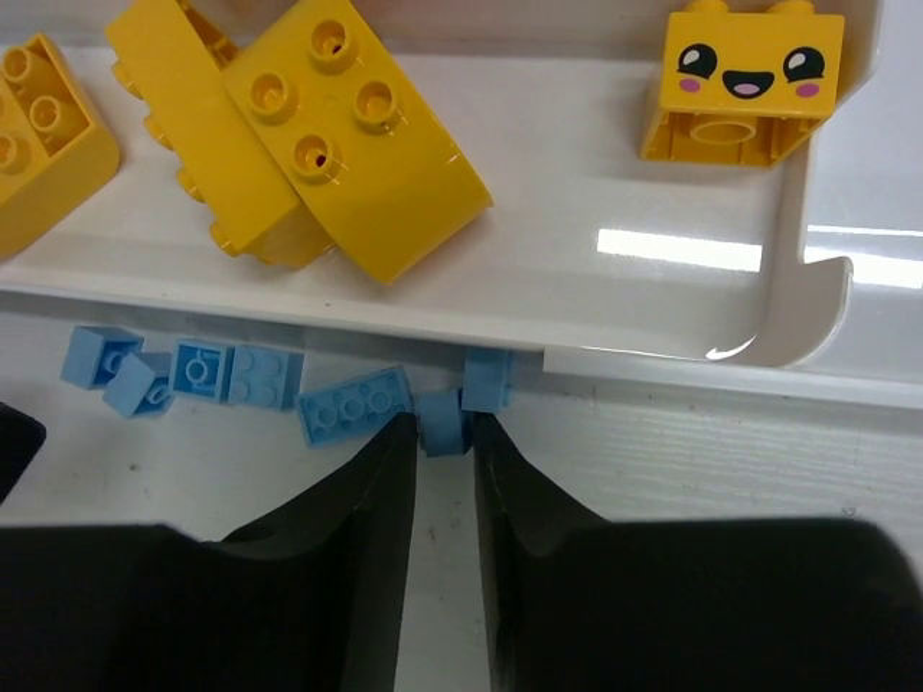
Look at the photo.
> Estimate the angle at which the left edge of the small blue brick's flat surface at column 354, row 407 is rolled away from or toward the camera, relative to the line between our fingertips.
11 deg away
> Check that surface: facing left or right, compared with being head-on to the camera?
left
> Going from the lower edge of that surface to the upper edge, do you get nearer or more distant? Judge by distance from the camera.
nearer
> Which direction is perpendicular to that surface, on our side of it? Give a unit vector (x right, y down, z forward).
[-0.19, 0.12, -0.97]
